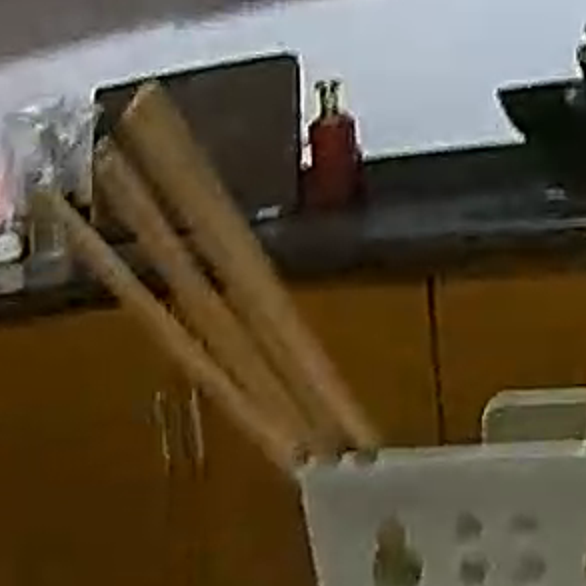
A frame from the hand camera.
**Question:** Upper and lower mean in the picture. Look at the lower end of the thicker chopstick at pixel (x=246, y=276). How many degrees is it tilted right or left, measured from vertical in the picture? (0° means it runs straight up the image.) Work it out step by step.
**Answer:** Ends: lower (x=371, y=453); upper (x=127, y=99)
Result: right by 35°

